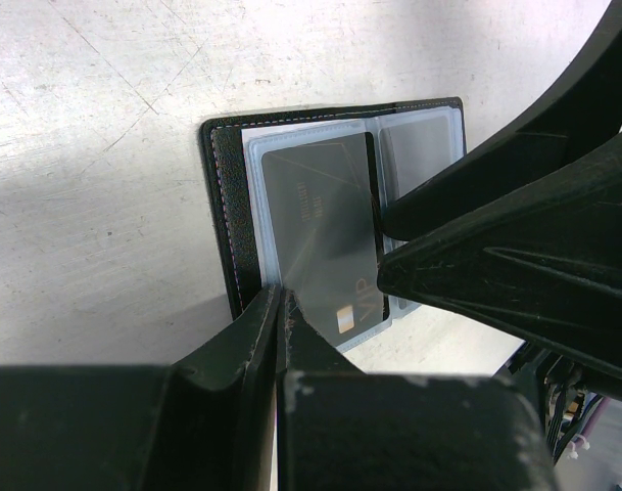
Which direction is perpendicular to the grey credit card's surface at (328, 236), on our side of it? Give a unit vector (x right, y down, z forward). x=0.62, y=0.09, z=-0.78
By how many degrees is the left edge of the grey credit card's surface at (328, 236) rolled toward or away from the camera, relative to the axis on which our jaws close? Toward by 37°.
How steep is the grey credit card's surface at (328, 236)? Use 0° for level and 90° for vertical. 3°.
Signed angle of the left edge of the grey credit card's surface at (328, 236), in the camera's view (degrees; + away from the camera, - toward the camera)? -41
